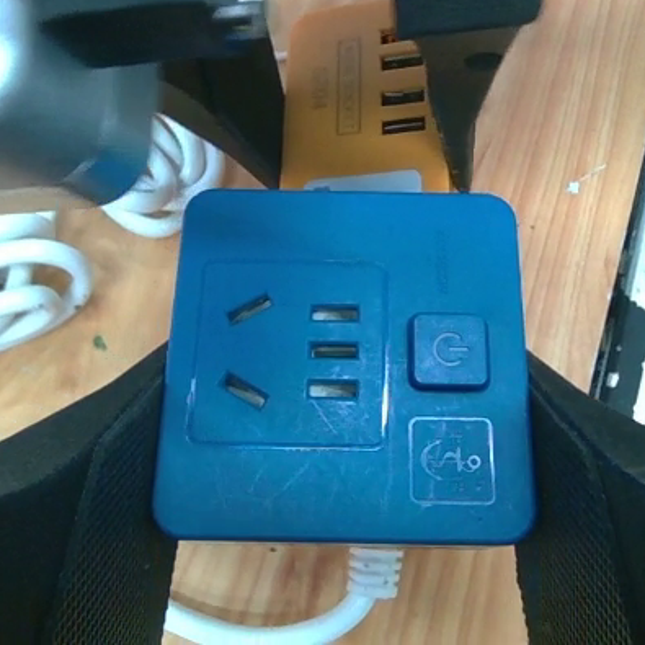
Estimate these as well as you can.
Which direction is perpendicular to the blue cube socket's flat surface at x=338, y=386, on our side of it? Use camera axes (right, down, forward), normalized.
[-0.05, -0.30, -0.95]
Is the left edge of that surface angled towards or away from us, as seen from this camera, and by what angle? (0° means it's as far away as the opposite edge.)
Away from us by 2 degrees
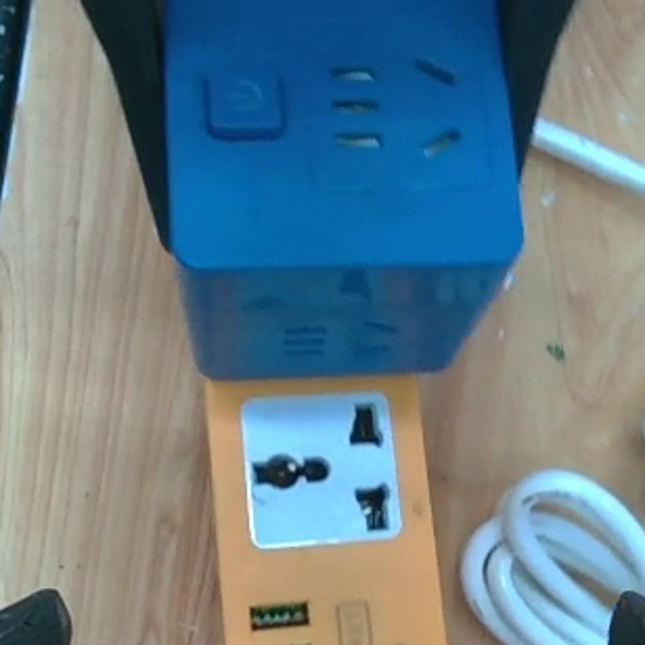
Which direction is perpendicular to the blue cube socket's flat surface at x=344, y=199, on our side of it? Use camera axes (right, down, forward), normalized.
[0.09, -0.37, -0.92]
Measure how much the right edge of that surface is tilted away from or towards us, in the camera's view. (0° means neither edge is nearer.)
Away from us by 8 degrees
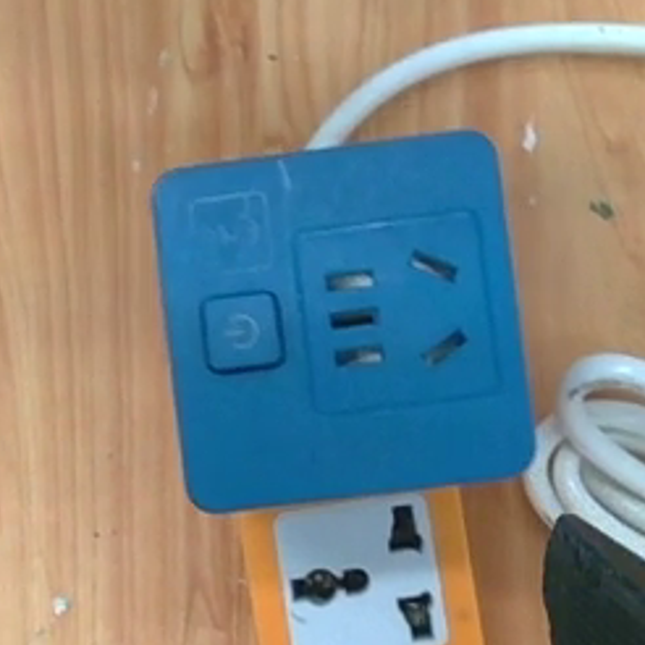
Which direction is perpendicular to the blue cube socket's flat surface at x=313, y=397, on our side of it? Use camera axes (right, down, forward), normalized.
[-0.03, -0.09, -1.00]
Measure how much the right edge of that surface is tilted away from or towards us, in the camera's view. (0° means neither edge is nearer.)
Towards us by 2 degrees
